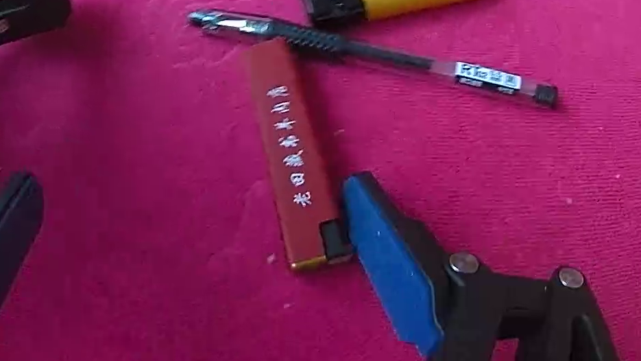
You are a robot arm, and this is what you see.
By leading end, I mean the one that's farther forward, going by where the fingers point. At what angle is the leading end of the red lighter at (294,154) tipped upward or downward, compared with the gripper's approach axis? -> 36° up.
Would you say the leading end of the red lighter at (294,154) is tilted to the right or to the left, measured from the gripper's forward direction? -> Left.
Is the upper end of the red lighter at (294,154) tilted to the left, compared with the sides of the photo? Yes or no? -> Yes.
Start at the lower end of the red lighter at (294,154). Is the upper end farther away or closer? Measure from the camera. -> Farther away.
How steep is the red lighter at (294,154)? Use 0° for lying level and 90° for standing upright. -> 1°.
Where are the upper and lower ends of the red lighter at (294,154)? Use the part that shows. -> (263,42) and (321,266)
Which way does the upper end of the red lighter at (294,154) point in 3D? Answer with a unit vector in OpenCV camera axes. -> [-0.26, -0.91, 0.33]
